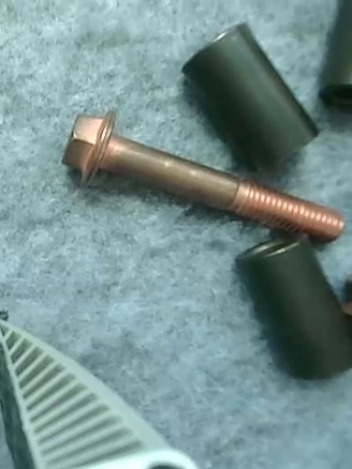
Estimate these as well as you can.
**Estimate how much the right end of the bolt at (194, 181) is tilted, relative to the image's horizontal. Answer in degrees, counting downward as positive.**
19

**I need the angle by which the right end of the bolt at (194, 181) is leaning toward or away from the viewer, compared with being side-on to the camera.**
Away from the viewer by 16 deg

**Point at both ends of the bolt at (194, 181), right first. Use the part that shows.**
(341, 231) and (68, 138)

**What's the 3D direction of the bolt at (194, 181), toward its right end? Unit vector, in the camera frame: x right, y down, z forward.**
[0.90, 0.34, 0.26]

